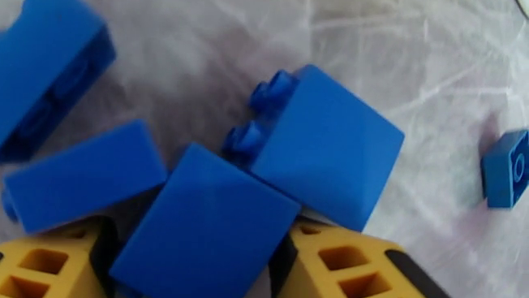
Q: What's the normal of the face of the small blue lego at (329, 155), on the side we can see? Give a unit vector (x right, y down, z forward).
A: x=0.31, y=-0.03, z=-0.95
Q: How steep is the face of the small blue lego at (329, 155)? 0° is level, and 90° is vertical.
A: 2°
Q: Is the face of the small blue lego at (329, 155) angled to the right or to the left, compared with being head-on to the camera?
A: right
